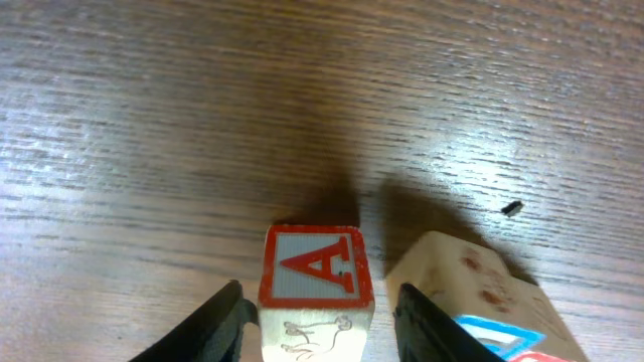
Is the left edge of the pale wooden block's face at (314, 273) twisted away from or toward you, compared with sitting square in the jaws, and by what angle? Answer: 4 degrees toward me
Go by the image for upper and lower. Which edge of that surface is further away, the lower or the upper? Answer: the upper edge
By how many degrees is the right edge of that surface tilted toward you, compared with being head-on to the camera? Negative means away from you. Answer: -4
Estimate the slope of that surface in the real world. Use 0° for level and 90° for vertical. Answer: 85 degrees
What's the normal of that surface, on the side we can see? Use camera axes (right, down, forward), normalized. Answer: (0.07, -0.75, -0.66)
